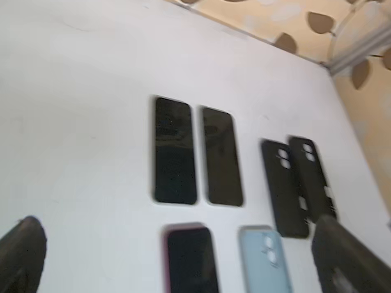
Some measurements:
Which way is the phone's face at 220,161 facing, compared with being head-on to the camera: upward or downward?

Up

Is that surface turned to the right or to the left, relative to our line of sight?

Right

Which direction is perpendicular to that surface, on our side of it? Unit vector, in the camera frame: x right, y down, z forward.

[0.53, -0.33, -0.78]

